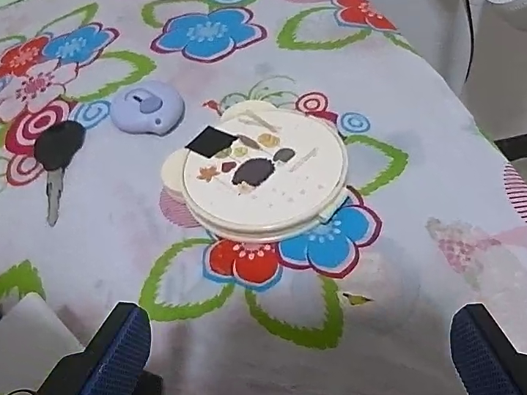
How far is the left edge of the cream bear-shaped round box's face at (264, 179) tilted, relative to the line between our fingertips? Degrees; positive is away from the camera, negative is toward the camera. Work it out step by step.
Normal (right, down, forward): x=-0.12, y=-0.65, z=-0.75
Line between the fingertips: x=1.00, y=0.00, z=-0.07
Result: 4
